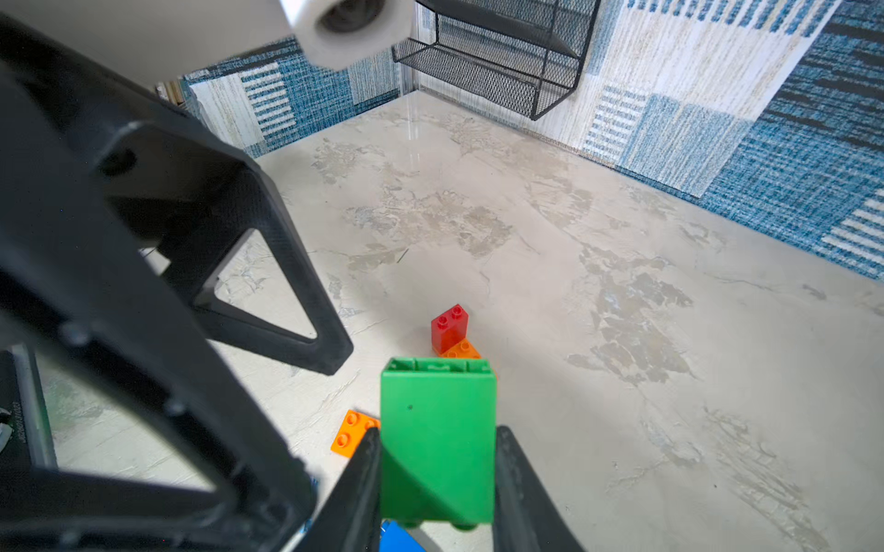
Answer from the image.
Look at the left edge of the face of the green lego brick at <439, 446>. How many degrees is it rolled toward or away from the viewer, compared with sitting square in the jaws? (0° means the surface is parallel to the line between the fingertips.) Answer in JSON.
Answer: {"direction": "none", "degrees": 0}
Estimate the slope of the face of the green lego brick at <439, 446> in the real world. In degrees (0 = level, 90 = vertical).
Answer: 42 degrees.
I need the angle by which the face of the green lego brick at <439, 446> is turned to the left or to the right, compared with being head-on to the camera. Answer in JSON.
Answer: {"direction": "none", "degrees": 0}
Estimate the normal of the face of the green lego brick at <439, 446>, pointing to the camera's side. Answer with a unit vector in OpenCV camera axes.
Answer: (0.00, 0.03, -1.00)
